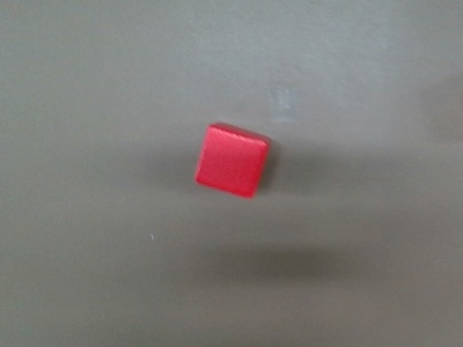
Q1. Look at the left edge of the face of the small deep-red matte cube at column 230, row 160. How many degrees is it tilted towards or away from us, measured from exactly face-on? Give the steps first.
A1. Normal (right, down, forward): (-0.11, 0.18, -0.98)
Result: 6 deg away from us

